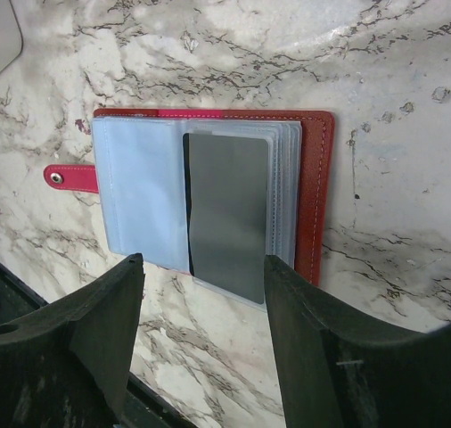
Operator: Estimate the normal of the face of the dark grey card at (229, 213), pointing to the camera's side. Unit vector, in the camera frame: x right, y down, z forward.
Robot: x=-0.59, y=0.27, z=-0.76
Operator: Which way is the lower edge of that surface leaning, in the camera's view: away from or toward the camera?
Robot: Away from the camera
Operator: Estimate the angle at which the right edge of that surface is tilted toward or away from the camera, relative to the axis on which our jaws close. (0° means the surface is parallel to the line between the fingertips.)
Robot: Toward the camera by 37°
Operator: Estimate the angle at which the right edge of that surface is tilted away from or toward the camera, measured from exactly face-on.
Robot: Toward the camera by 37°
